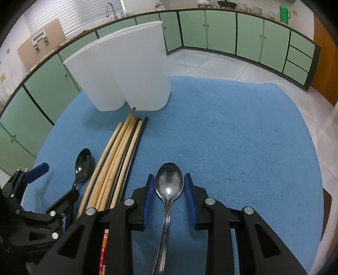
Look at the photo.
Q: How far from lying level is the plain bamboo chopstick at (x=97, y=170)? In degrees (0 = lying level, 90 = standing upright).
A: 1 degree.
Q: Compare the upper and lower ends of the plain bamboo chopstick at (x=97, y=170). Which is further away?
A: Upper.
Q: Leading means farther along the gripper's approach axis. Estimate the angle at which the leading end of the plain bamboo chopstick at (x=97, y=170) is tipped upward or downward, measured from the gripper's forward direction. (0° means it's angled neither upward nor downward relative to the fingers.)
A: 42 degrees up.
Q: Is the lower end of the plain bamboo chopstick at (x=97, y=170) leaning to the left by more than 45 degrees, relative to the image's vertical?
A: No.
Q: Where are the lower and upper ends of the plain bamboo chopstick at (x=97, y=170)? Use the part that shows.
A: (x=78, y=219) and (x=122, y=122)
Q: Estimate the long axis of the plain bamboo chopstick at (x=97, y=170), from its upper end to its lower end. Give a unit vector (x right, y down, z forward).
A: x=-0.25, y=0.79, z=-0.56
